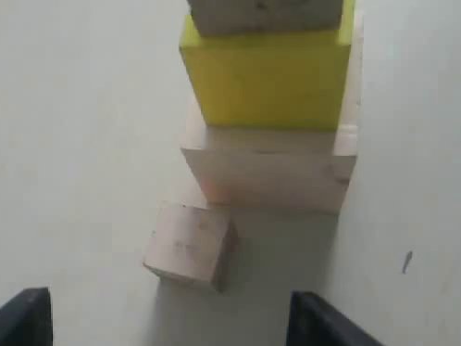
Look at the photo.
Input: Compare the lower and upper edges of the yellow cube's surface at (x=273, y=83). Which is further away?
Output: the lower edge
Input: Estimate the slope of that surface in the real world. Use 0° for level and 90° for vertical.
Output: 90°
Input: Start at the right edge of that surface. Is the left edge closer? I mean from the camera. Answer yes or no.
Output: no
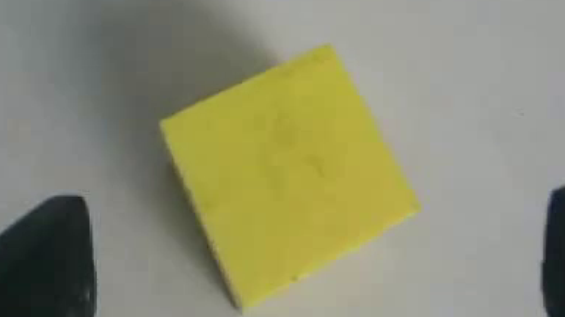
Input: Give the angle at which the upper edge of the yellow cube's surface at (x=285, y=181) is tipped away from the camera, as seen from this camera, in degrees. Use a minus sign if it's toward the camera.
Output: 6
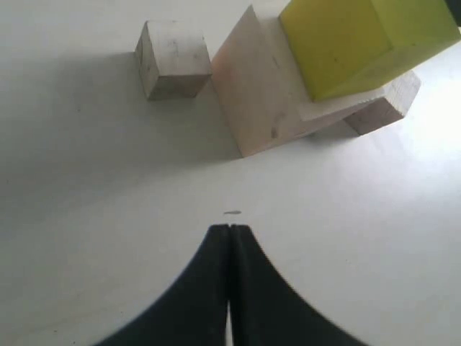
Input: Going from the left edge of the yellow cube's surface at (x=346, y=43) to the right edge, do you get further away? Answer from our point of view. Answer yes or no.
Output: no
